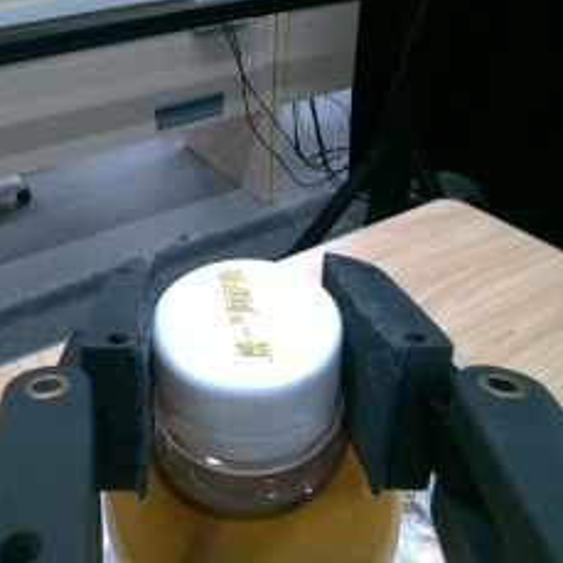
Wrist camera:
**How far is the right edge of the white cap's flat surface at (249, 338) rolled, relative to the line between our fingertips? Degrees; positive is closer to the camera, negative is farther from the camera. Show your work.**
Normal (right, down, forward): (0.09, -0.80, -0.60)
Line between the fingertips: (0.98, 0.00, 0.18)
Result: 1

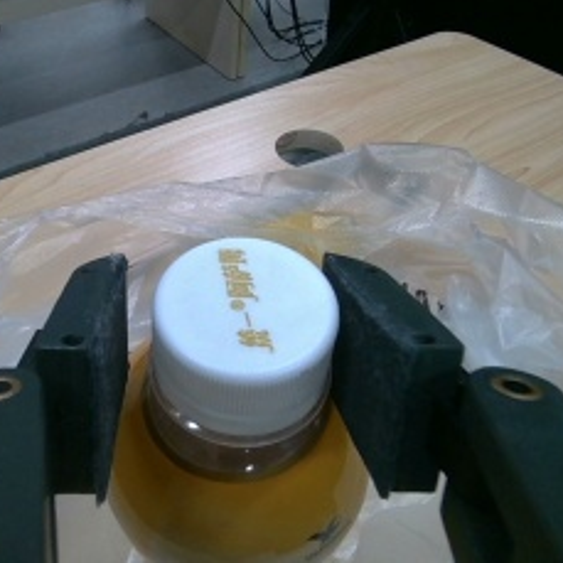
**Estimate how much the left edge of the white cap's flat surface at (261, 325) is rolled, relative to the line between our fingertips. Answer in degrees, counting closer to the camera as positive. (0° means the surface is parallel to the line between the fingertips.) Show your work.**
Normal (right, down, forward): (0.20, -0.70, -0.69)
Line between the fingertips: (0.98, 0.00, 0.20)
Result: 3

